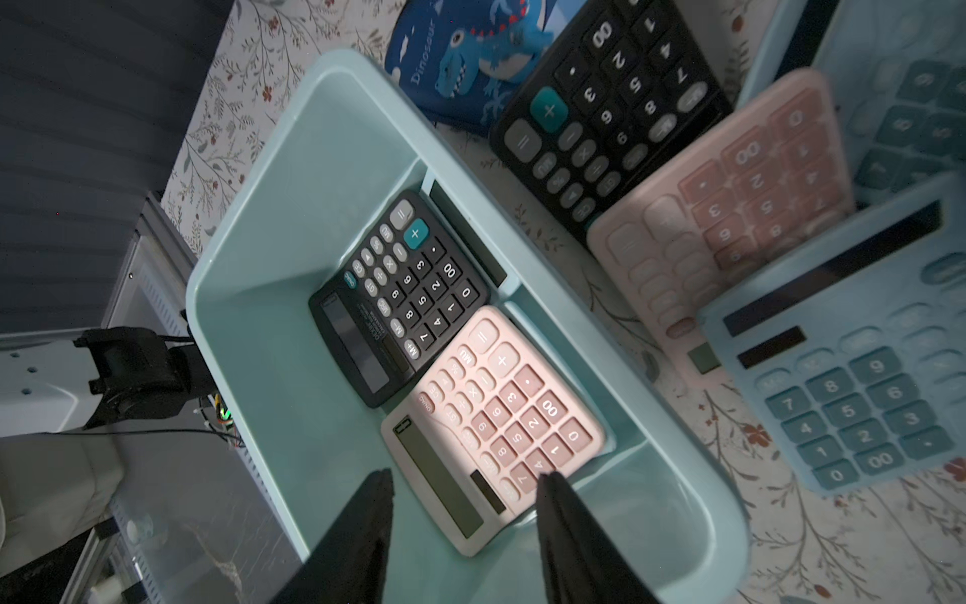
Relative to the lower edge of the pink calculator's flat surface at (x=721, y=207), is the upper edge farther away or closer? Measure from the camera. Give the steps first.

Normal (right, down, forward): [0.03, 0.55, -0.83]
Result: closer

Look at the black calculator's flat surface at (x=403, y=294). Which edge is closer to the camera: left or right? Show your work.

Normal (right, down, forward): [-0.36, 0.05, -0.93]
Result: right

